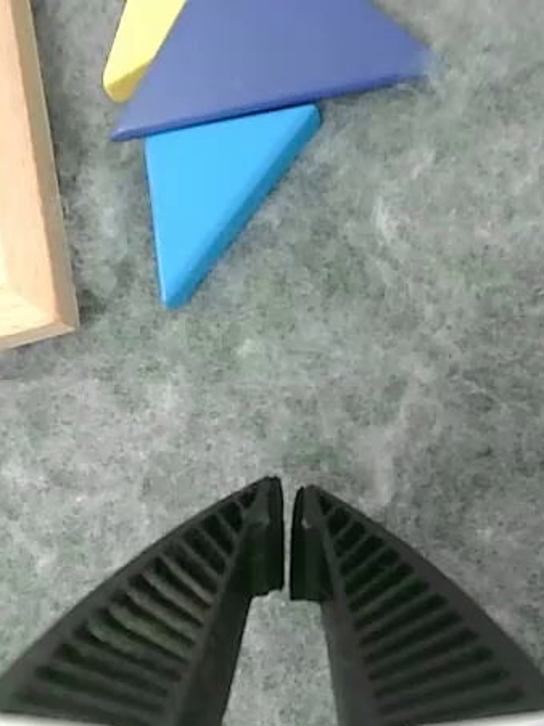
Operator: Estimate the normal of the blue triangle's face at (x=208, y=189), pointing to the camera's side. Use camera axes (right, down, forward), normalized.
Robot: [-0.20, -0.11, -0.97]
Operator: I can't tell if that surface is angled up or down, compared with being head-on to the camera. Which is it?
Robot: up
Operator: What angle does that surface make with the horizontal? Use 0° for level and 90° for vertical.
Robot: 1°
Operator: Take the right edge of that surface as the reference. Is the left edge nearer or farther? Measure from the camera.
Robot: farther
